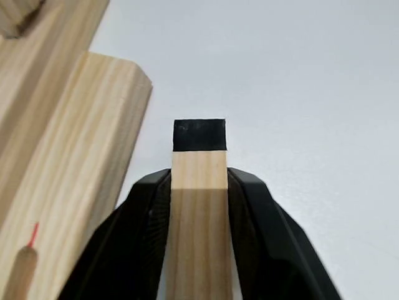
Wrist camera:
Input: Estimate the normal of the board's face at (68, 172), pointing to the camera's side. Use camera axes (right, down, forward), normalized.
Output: x=-0.13, y=-0.35, z=-0.93
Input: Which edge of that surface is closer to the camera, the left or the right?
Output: the right edge
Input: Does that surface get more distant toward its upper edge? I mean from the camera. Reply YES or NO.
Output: YES
